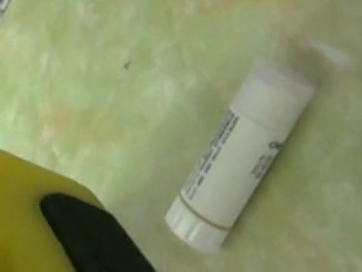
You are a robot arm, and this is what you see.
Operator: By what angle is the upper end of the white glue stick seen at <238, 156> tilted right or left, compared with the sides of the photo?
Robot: 30 deg right
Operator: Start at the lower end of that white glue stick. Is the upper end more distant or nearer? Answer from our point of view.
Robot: nearer
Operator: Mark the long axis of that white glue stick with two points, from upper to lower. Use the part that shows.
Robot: <289, 70> and <187, 243>
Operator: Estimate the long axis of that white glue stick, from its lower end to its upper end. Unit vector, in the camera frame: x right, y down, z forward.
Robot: x=0.49, y=-0.82, z=-0.30
